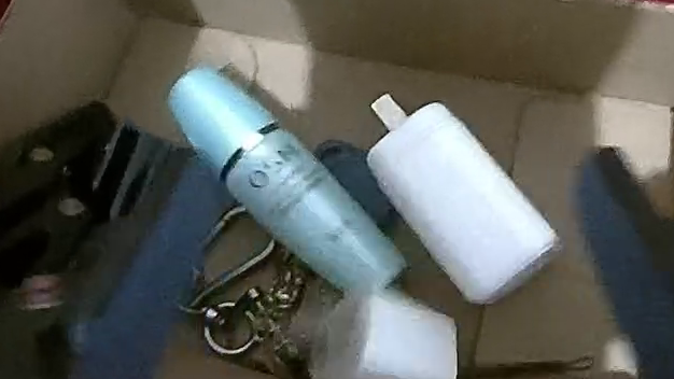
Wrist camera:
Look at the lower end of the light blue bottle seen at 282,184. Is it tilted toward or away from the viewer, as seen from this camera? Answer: Toward the viewer.
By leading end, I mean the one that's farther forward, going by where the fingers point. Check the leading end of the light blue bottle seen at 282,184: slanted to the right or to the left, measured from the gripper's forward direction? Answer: To the left.
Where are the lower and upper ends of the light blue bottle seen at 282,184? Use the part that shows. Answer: 383,293 and 187,71
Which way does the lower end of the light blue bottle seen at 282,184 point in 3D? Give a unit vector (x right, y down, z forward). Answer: x=0.65, y=0.70, z=-0.28
